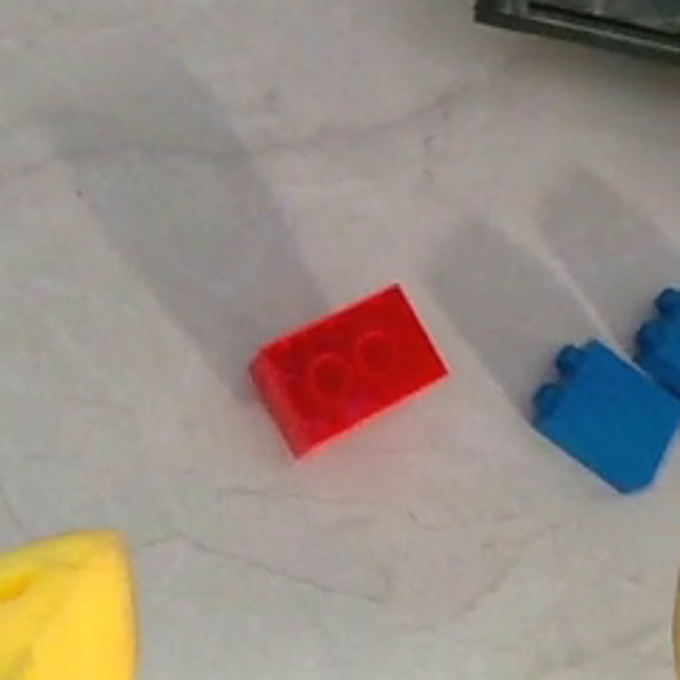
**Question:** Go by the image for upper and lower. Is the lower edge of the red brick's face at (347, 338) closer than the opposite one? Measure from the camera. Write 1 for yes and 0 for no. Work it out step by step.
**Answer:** Normal (right, down, forward): x=0.26, y=-0.27, z=-0.93
Result: 1

